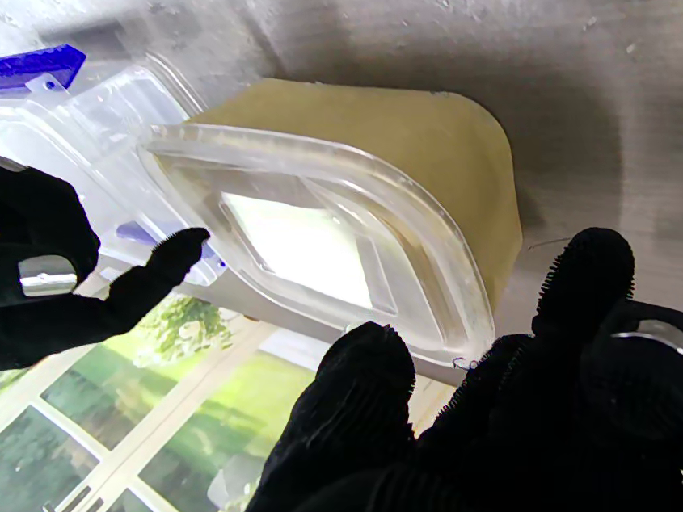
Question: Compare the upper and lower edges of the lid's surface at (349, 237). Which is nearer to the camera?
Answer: The upper edge

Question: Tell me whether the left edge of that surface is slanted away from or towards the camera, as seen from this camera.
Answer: Away from the camera

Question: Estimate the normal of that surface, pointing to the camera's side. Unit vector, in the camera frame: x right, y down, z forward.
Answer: (-0.61, 0.68, -0.41)

